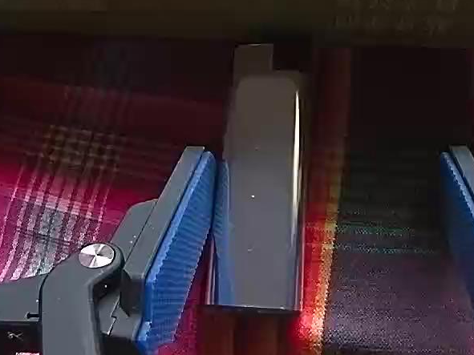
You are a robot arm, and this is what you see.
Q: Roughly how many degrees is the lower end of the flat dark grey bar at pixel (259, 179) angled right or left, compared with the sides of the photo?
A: 4° left.
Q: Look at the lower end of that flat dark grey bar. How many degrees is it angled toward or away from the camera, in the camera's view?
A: 23° toward.
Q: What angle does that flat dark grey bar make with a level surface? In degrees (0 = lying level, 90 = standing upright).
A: 0°.
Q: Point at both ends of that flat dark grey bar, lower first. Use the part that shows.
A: (252, 313) and (270, 45)
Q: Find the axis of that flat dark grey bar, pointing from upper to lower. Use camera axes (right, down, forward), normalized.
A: (-0.09, 0.93, -0.36)
